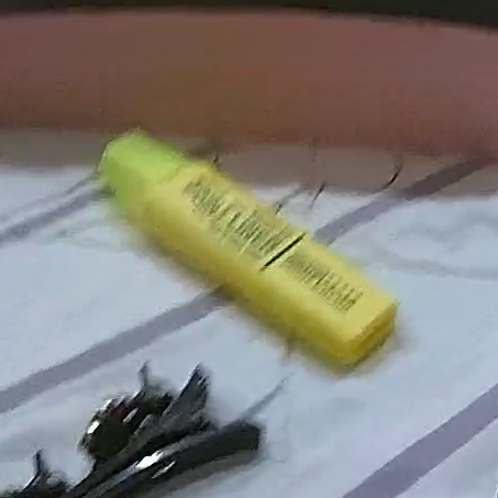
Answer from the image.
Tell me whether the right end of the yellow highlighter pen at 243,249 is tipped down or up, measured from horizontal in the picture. down
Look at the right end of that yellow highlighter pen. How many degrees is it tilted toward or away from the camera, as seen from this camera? 35° toward the camera
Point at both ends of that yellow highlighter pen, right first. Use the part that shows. 382,350 and 103,149
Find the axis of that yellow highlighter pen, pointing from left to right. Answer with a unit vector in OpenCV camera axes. x=0.69, y=0.49, z=-0.54
